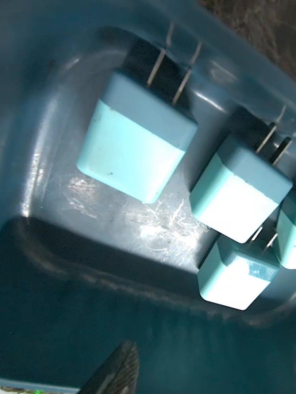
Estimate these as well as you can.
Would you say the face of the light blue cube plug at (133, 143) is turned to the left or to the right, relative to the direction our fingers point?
right
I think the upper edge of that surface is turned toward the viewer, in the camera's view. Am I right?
yes
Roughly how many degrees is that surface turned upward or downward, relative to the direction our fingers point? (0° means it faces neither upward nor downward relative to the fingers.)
5° down
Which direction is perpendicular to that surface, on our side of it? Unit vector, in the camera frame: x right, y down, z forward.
(-0.07, 0.46, -0.88)
